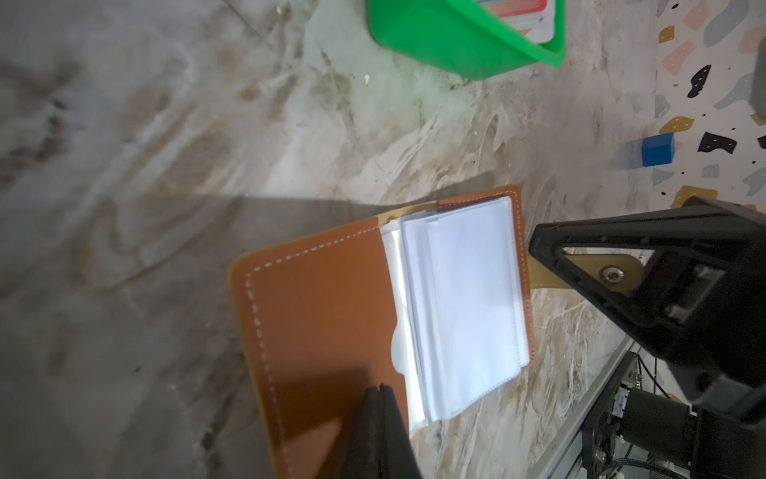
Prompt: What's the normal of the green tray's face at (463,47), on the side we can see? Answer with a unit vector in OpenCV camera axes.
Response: [-0.07, 0.96, 0.26]

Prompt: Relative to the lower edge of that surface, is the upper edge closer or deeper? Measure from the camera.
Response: closer

